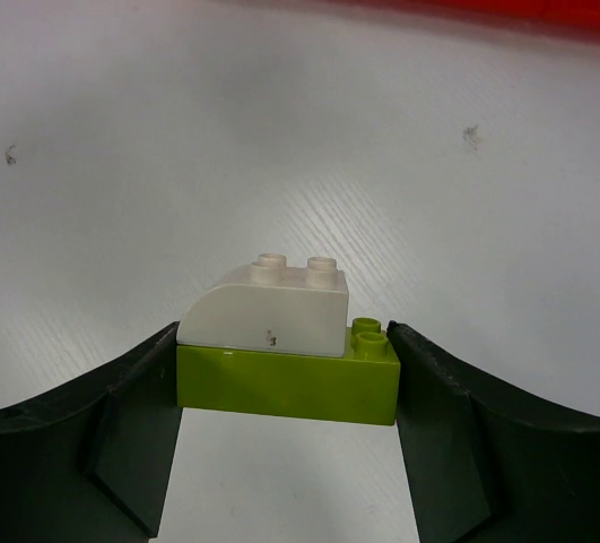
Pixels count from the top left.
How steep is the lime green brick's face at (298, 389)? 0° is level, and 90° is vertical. 29°
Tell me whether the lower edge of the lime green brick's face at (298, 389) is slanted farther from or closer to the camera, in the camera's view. Farther
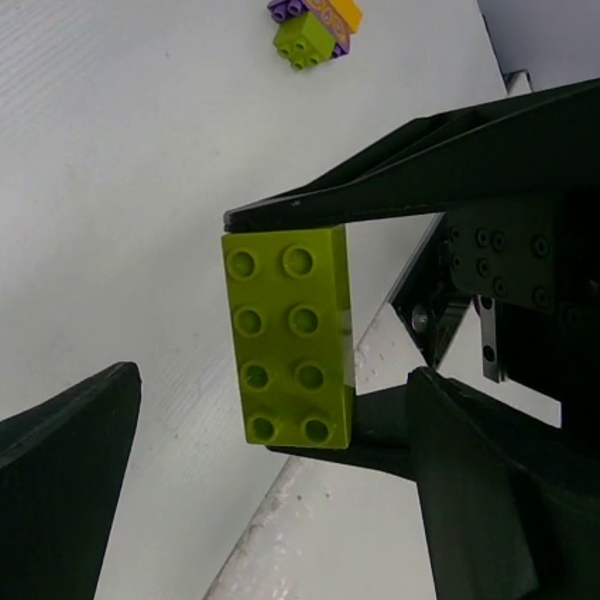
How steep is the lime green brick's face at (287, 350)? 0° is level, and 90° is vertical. 56°
